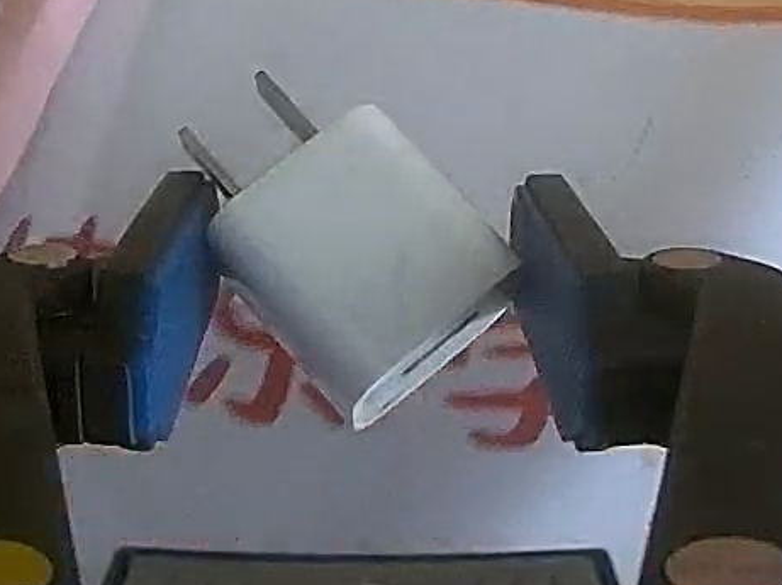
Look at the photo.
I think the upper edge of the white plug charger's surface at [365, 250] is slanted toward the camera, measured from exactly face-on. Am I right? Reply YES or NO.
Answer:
NO
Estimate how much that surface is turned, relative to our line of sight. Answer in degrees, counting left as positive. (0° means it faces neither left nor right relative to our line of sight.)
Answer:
-1
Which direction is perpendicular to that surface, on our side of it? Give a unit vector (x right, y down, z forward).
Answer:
(0.03, -0.33, -0.94)
